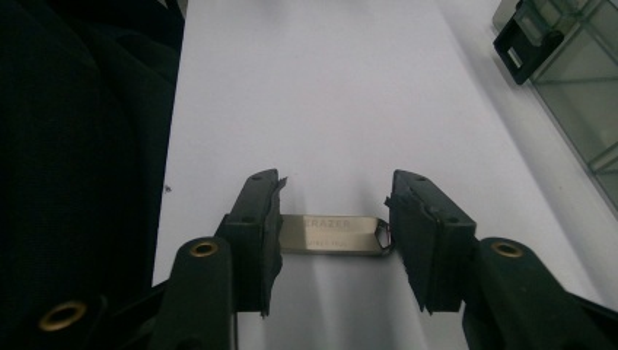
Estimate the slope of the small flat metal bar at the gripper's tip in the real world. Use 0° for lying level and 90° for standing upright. 2°
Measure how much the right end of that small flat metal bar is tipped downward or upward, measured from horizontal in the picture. 2° down
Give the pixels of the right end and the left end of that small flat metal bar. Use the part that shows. (389, 237) and (280, 232)
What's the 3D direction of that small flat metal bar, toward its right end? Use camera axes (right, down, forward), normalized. [1.00, 0.03, -0.05]
